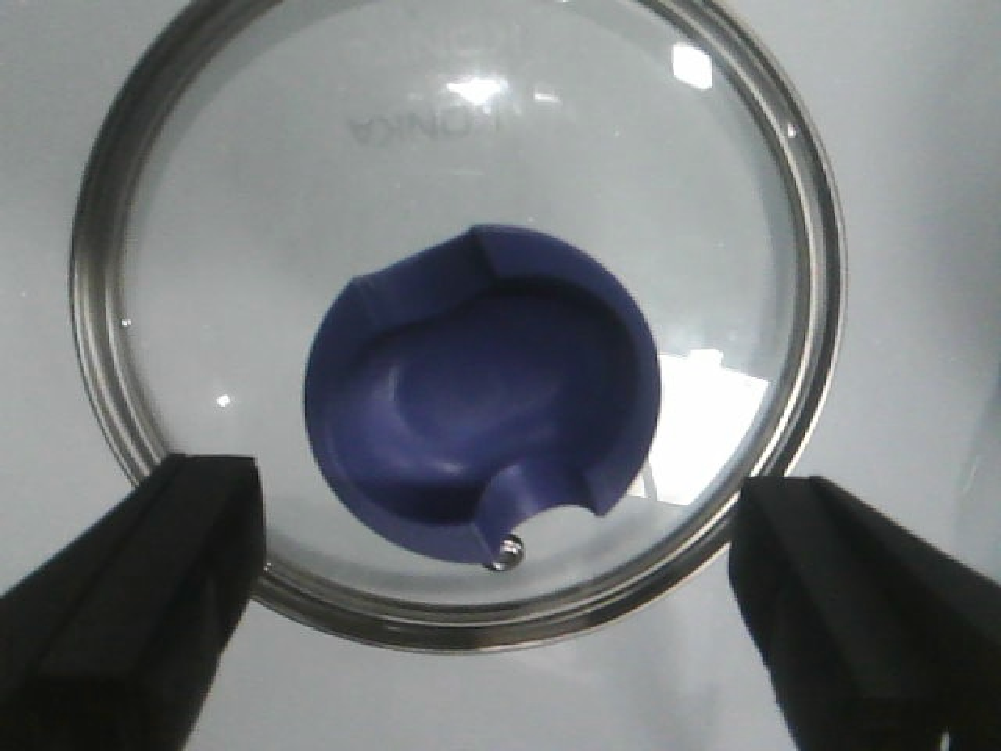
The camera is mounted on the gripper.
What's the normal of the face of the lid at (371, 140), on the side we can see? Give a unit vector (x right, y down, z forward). [0.06, 0.30, -0.95]
